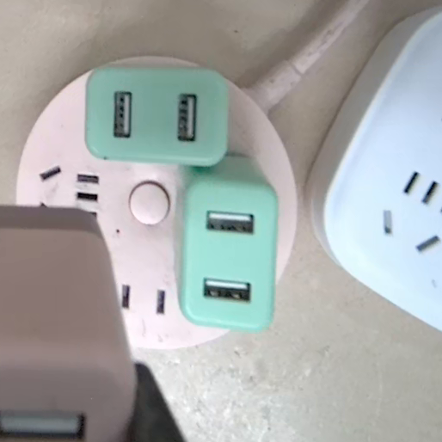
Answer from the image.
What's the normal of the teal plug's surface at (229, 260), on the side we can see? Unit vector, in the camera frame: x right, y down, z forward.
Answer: (0.11, 0.26, -0.96)
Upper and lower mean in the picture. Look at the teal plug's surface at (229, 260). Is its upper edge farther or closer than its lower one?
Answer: Closer
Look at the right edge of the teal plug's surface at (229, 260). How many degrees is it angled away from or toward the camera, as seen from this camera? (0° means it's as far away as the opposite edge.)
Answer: Away by 7°
